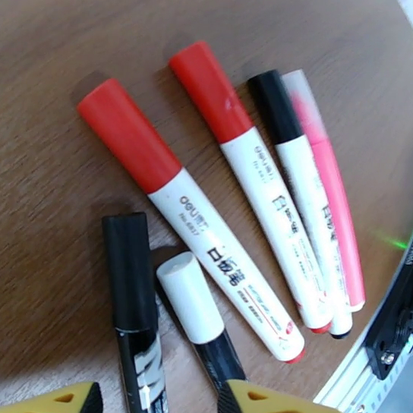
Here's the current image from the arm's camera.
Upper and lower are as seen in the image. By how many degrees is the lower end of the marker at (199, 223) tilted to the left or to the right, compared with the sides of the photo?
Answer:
Right by 36 degrees.
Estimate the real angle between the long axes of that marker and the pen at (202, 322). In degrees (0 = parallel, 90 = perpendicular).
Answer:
15 degrees.
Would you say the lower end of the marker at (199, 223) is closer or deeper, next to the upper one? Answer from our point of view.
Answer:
Deeper.
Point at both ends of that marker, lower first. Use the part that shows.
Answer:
(296, 361) and (95, 88)
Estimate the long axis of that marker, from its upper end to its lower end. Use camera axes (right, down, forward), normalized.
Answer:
x=0.55, y=0.77, z=0.32
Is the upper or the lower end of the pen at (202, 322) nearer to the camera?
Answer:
Upper.
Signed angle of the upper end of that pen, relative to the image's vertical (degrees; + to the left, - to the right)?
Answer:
24
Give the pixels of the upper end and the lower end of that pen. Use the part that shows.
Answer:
(173, 257) and (230, 386)
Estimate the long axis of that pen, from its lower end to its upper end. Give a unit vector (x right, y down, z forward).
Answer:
x=-0.36, y=-0.91, z=-0.22
